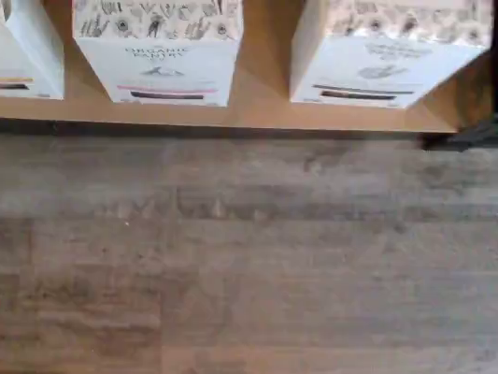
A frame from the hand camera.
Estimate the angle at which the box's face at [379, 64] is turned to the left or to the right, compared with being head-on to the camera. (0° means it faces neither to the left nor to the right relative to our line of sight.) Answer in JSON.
{"direction": "left", "degrees": 3}

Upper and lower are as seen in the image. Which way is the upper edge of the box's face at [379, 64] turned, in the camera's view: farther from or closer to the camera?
closer

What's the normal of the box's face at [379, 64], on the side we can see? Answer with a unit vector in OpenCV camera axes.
x=-0.06, y=0.99, z=-0.13

